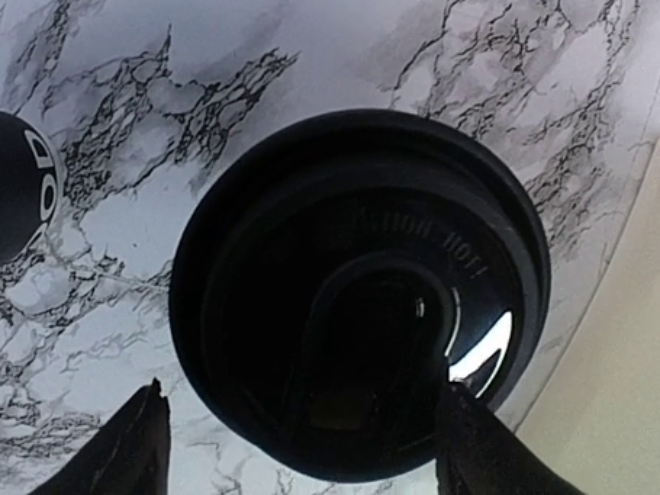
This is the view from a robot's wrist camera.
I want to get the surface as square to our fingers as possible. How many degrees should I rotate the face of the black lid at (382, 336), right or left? Turn it right by 5 deg.
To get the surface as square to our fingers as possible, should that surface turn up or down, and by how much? Turn it down by 25 deg.
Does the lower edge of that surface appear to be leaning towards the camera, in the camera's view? No.
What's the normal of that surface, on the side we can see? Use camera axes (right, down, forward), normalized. [-0.02, 0.17, -0.98]
